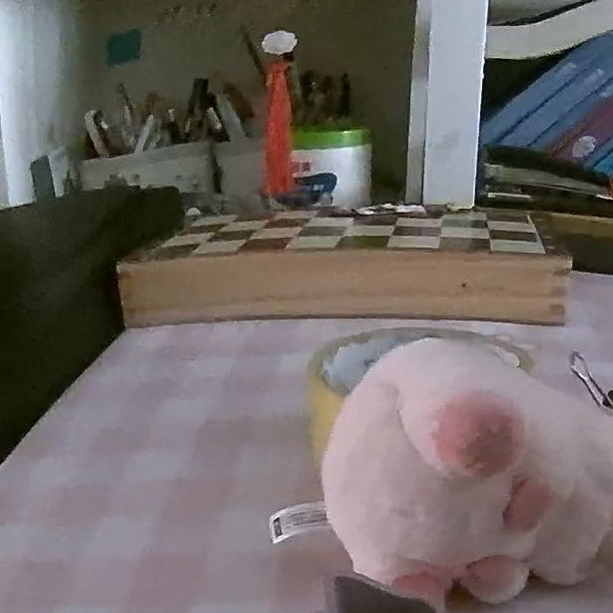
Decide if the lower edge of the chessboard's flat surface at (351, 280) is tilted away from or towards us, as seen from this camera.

Away from us

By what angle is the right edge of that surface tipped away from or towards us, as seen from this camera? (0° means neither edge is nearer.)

Towards us by 8 degrees

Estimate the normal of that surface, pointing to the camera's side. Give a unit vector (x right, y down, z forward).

[-0.18, 0.19, -0.96]

